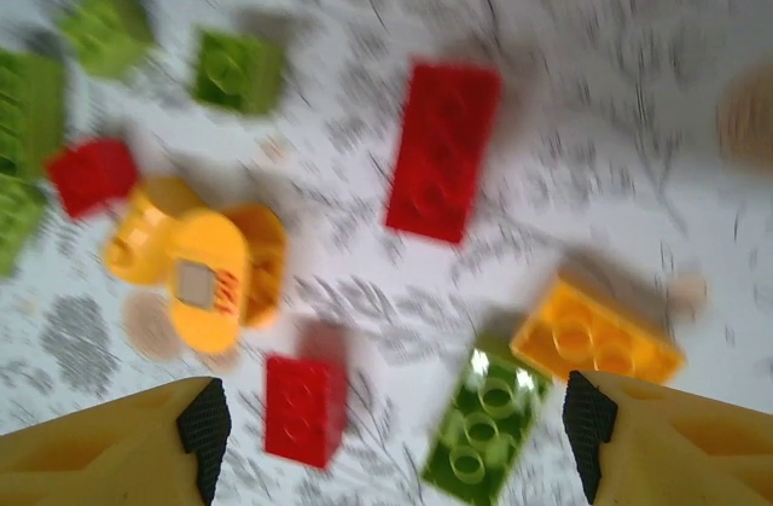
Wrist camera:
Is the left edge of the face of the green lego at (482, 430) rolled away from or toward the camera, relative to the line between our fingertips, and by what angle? Away from the camera by 22°.
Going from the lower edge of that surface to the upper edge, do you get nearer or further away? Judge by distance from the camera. Nearer.
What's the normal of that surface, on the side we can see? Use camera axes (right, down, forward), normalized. [-0.37, 0.13, -0.92]
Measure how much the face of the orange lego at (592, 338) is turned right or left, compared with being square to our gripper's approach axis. Left by 19°.
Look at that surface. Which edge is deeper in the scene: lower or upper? The lower edge.
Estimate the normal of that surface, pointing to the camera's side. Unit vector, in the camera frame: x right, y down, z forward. [-0.31, 0.17, -0.94]
